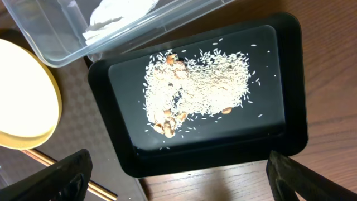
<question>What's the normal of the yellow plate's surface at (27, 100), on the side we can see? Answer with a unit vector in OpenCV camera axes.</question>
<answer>[-0.09, 0.28, -0.95]</answer>
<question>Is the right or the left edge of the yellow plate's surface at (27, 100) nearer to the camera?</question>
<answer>the right edge</answer>
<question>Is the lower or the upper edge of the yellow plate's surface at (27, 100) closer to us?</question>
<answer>the upper edge</answer>
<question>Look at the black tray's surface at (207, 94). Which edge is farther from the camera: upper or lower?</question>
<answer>the lower edge</answer>
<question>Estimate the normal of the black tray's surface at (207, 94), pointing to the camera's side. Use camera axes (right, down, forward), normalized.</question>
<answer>[-0.09, 0.30, -0.95]</answer>
